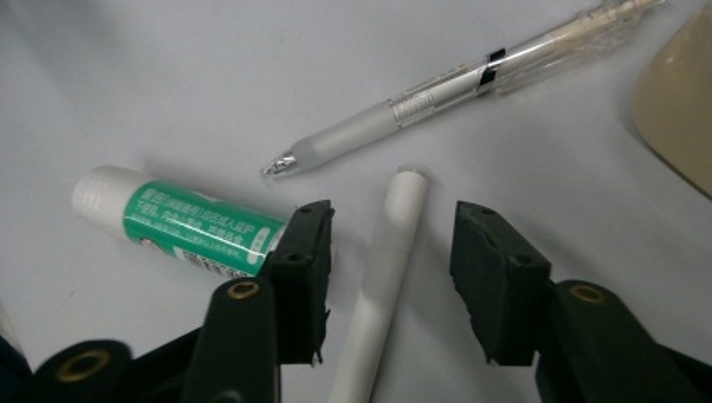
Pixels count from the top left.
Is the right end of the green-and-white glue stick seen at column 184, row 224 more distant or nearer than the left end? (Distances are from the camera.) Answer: Nearer
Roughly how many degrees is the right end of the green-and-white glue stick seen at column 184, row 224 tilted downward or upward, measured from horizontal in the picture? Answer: 19 deg down
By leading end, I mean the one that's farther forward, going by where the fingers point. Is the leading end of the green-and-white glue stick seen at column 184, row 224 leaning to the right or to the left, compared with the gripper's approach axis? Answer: Left
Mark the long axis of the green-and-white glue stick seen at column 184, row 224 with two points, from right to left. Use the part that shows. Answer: column 276, row 255 and column 74, row 187
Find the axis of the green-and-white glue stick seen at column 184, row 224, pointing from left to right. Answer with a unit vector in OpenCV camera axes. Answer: [0.93, 0.26, -0.25]
